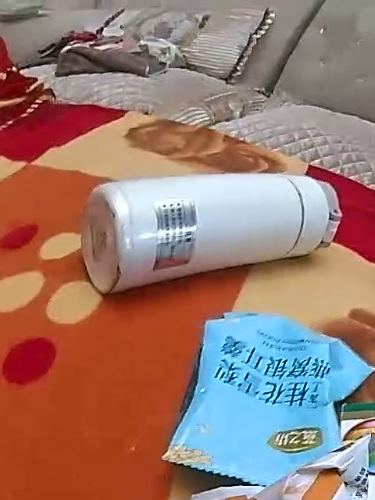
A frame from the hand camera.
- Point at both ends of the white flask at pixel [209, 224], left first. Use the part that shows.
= [81, 248] and [340, 214]
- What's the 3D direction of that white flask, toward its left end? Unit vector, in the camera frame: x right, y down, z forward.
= [-0.85, 0.12, -0.51]
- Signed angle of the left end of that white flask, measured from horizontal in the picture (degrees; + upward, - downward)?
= -8
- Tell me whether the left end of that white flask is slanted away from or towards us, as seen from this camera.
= towards
